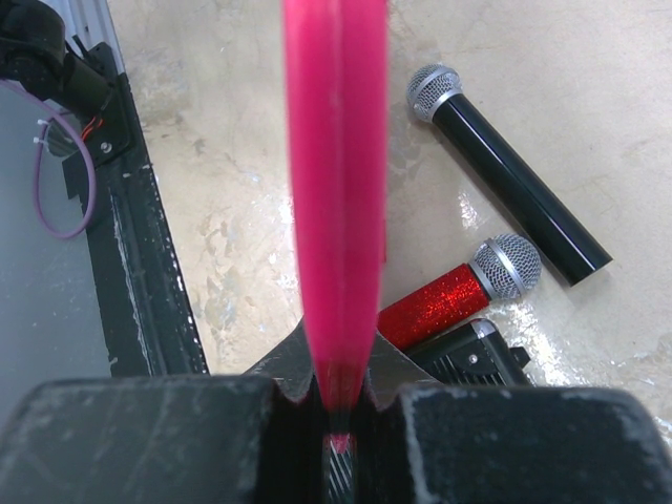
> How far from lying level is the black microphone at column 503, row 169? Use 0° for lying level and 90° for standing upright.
3°
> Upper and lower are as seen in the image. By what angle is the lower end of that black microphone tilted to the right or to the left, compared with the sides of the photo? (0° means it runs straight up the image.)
40° to the right
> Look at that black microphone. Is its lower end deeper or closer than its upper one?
Closer
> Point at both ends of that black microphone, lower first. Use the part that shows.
column 589, row 274 and column 419, row 69
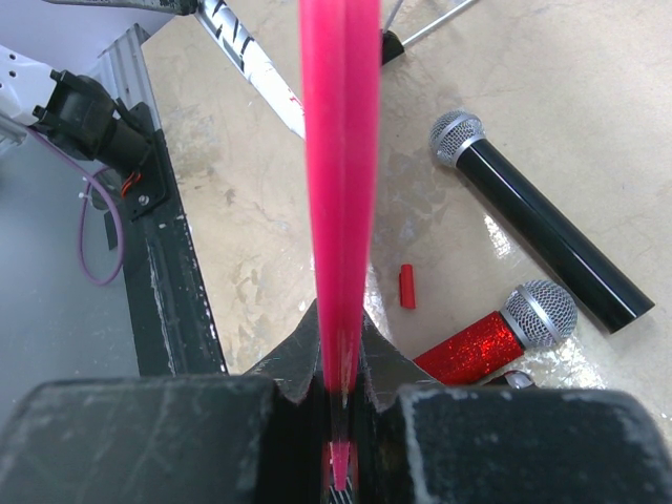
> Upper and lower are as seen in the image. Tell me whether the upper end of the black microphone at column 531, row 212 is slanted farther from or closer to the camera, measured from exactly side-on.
Farther from the camera
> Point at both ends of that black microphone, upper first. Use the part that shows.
column 438, row 120 and column 635, row 318
